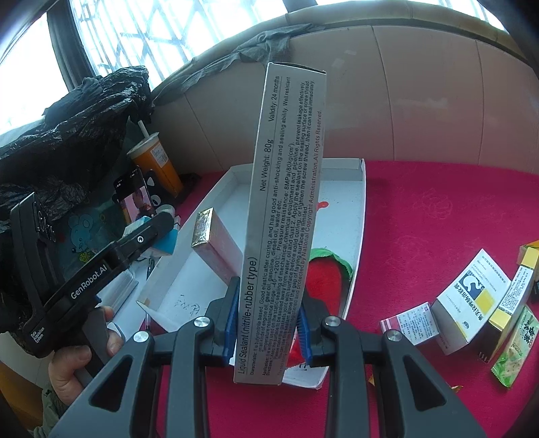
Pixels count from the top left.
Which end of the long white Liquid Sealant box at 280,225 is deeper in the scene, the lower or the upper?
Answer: the lower end
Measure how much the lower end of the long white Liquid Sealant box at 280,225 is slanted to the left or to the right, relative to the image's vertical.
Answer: 8 deg to the left
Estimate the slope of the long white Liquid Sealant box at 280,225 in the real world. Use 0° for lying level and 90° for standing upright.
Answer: 45 deg
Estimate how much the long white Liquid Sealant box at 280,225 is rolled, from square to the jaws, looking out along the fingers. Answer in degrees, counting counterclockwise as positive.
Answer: -7
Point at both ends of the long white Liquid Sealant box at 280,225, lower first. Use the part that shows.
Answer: 255,385 and 299,65
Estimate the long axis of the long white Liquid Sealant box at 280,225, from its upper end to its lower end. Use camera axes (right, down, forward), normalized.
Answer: x=-0.13, y=0.99, z=0.10
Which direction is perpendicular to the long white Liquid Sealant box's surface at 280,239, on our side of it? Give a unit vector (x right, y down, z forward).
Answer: x=0.05, y=0.11, z=-0.99
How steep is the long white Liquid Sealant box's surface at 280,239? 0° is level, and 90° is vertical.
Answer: 56 deg
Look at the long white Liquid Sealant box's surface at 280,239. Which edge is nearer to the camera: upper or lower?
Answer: the upper edge
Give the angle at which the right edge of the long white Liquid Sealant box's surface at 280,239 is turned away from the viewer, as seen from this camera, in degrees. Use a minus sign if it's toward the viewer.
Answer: 6
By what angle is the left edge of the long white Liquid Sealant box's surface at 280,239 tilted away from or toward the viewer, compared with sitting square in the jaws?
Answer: 2 deg toward the viewer
